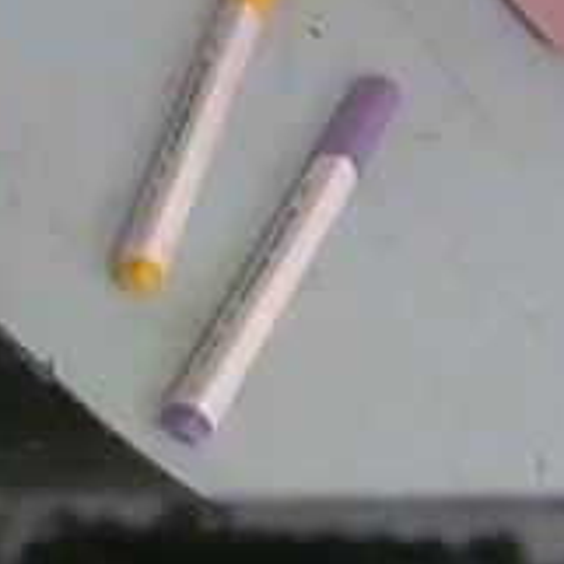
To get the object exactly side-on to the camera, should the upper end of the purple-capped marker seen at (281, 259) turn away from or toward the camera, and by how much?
turn it 25° toward the camera
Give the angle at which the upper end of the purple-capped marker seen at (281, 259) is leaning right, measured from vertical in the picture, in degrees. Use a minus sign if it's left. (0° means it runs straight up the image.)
30
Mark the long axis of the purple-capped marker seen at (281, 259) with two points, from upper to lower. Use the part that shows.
(385, 77) and (177, 440)
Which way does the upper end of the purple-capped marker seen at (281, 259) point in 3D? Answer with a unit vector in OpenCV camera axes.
[0.46, -0.80, 0.40]
